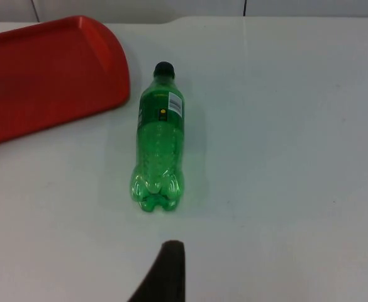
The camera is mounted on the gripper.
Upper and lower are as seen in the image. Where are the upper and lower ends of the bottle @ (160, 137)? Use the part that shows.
(162, 61) and (157, 211)
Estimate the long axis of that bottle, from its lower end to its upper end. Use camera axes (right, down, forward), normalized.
x=-0.01, y=-0.81, z=0.58
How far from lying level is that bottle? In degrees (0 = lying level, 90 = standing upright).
5°.
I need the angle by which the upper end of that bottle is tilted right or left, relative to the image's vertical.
2° right.
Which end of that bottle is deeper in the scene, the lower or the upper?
The upper end.
